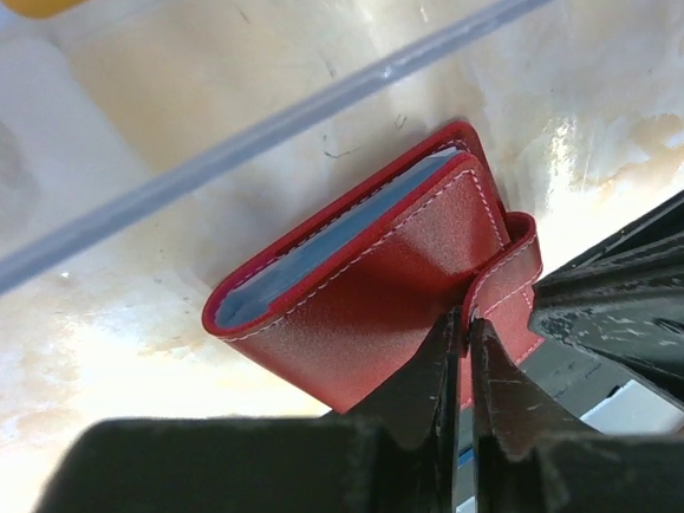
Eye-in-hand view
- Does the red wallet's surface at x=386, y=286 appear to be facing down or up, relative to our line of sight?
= Down.
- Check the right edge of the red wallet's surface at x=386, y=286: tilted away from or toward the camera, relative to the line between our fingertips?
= Away.
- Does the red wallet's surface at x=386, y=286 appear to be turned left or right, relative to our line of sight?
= Right.
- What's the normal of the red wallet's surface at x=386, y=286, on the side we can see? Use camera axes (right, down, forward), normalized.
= (0.40, 0.54, -0.74)
